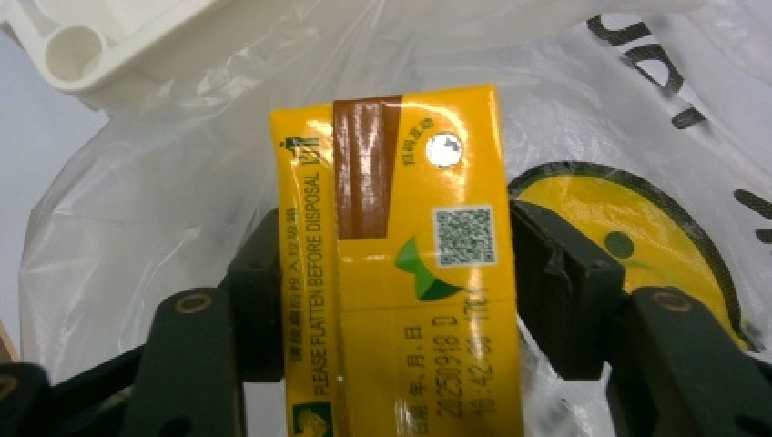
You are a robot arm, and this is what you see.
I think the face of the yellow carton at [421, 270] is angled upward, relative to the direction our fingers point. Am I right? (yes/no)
Yes.
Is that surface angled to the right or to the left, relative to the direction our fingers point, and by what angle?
4° to the left.
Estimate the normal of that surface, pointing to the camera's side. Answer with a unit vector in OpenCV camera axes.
(-0.05, -0.12, -0.99)
